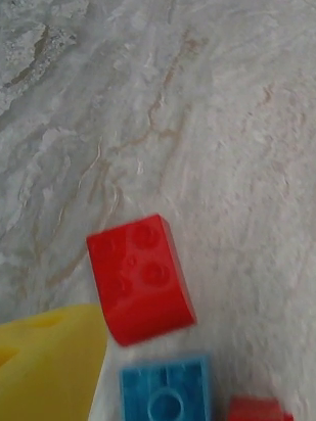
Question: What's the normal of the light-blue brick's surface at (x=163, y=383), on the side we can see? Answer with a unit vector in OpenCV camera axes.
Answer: x=-0.22, y=-0.15, z=-0.97

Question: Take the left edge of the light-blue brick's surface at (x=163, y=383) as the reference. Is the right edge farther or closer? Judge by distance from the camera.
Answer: closer

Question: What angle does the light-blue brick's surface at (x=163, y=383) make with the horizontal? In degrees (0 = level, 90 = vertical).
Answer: 3°

